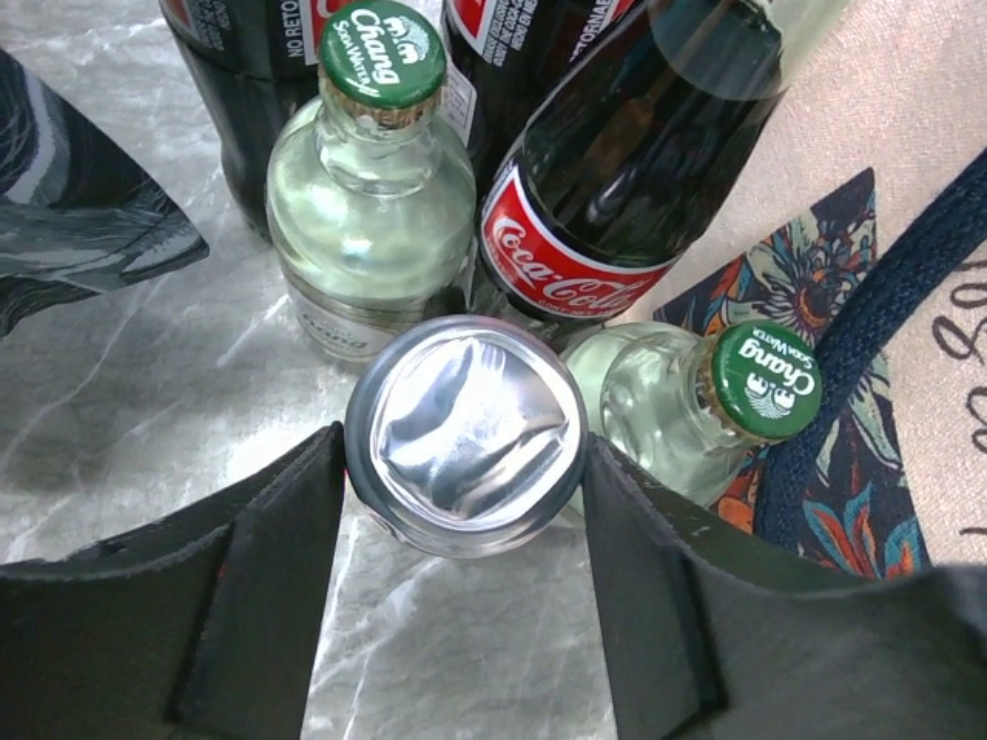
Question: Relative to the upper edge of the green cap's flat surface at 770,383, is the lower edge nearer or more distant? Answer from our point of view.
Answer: nearer

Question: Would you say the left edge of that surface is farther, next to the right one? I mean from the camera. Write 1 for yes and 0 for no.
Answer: 0

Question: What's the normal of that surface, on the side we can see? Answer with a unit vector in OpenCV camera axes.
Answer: (0.22, -0.27, -0.94)

